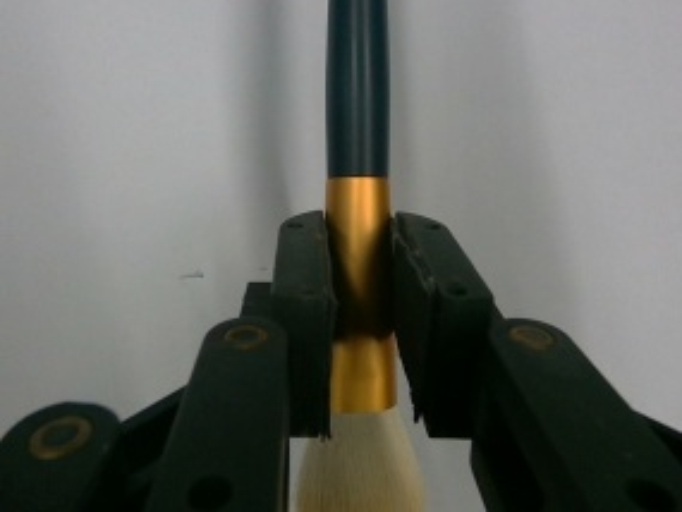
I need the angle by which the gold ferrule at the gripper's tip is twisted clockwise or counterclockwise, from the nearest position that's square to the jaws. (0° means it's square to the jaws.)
Counterclockwise by 4 degrees.
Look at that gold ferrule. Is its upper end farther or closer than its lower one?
Closer.
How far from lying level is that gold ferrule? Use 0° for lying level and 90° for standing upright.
5 degrees.
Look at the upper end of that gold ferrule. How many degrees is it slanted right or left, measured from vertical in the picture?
Left by 3 degrees.
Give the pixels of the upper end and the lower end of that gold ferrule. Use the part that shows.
(357, 177) and (369, 412)
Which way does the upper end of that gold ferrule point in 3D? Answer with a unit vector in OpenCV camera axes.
(-0.06, -0.98, -0.17)
